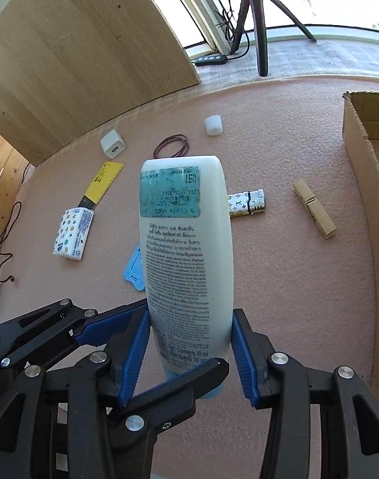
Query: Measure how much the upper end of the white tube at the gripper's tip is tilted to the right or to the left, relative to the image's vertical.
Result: Left by 5 degrees.
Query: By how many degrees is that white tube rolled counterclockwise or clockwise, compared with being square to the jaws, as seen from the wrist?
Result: CCW by 5 degrees.
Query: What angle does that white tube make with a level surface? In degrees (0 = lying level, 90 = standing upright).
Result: 33 degrees.
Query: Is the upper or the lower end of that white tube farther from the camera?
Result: Lower.
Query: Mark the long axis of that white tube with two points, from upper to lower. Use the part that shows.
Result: (179, 156) and (199, 373)
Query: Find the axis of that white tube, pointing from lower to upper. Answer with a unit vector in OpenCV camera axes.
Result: [-0.09, -0.97, -0.23]
